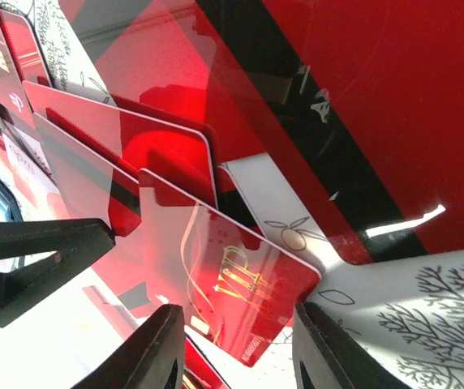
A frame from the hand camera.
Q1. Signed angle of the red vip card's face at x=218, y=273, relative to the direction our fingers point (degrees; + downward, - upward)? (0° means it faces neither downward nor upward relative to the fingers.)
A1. 16

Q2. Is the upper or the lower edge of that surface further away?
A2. The lower edge

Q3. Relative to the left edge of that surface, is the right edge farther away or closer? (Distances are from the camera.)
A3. Closer

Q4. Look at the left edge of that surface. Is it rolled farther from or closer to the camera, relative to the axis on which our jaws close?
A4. Farther from the camera

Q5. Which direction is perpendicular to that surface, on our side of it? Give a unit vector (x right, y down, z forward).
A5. [-0.61, 0.53, -0.58]

